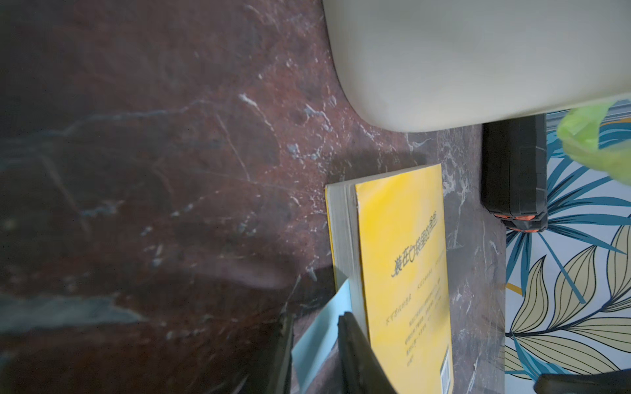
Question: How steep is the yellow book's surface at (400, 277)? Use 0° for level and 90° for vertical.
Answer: 1 degree.

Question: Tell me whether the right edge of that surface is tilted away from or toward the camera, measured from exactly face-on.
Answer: Away.

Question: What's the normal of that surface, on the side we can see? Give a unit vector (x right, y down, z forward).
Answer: (0.70, -0.01, -0.71)

